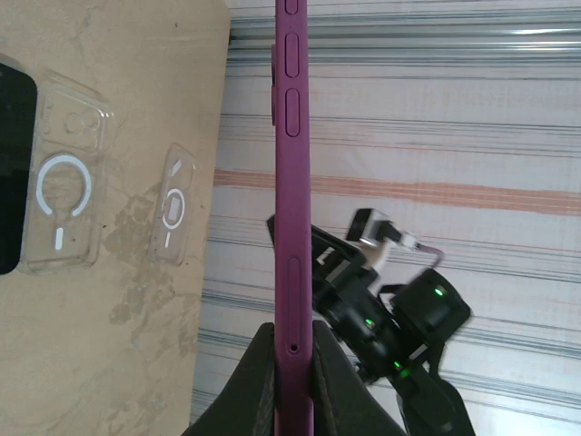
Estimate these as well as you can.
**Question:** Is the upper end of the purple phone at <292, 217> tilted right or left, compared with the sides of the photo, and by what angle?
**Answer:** left by 1 deg

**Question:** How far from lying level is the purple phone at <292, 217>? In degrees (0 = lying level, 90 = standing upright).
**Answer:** 8 deg

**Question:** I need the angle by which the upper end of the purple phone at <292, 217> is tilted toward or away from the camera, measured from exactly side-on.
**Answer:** away from the camera by 11 deg

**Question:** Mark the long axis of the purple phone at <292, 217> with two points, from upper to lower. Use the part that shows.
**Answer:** <288, 0> and <296, 435>

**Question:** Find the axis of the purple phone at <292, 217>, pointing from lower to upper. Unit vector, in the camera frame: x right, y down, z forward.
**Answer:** [-0.02, -0.99, 0.13]

